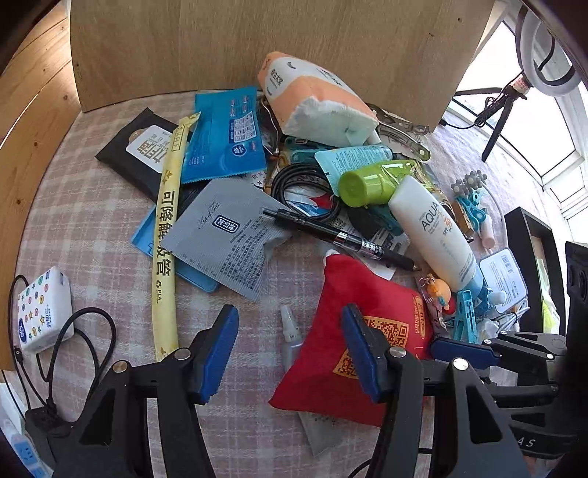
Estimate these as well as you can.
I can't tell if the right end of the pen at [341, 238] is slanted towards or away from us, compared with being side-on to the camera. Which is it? away
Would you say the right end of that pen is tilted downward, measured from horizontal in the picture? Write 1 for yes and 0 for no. 1
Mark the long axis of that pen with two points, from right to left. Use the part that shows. [420, 269] and [261, 209]
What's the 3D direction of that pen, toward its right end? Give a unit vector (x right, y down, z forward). [0.92, 0.31, 0.25]
